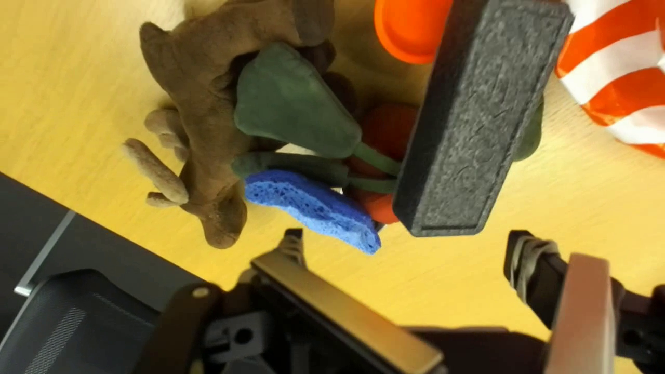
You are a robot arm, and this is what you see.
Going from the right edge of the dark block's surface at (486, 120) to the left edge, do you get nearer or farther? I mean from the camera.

nearer

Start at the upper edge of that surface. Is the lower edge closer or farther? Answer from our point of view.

farther

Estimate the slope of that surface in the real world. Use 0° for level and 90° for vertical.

19°

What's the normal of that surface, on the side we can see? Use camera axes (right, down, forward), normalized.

[0.20, 0.54, -0.82]

